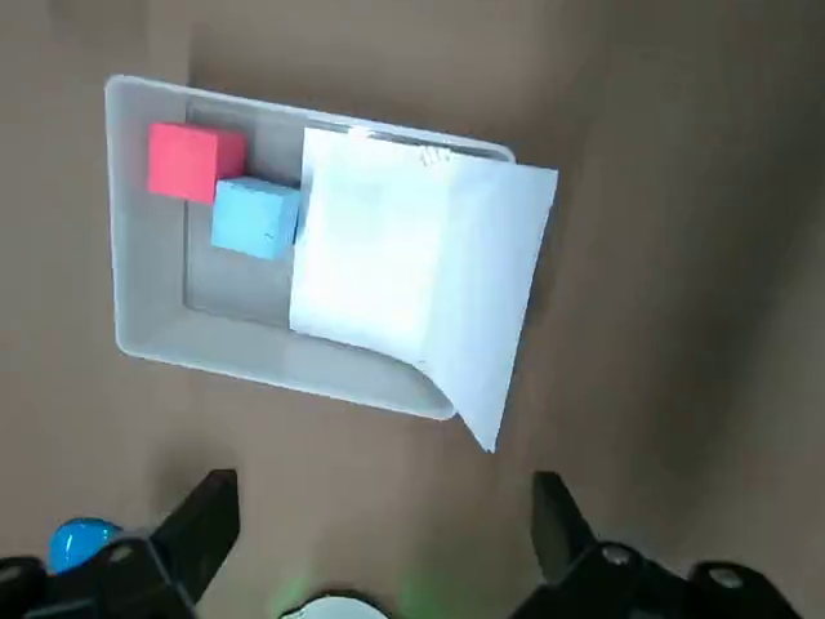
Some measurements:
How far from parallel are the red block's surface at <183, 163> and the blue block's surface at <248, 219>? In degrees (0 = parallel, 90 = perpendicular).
1 deg
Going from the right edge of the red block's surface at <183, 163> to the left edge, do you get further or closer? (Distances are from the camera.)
Further
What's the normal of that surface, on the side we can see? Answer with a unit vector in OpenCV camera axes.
x=-0.07, y=0.33, z=-0.94
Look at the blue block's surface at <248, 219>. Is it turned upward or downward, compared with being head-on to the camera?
Down
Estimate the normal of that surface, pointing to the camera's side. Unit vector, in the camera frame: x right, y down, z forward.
x=-0.07, y=0.31, z=-0.95
